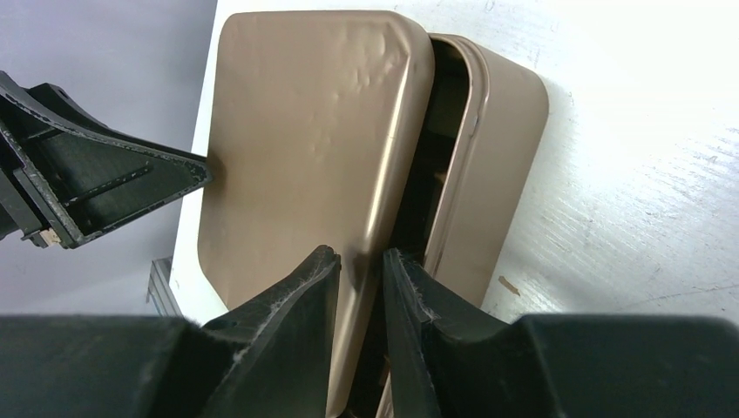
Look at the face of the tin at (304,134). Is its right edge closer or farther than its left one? closer
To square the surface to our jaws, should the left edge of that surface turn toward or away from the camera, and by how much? turn it 48° toward the camera
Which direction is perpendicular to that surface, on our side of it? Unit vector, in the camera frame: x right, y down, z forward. (-0.74, 0.03, -0.68)
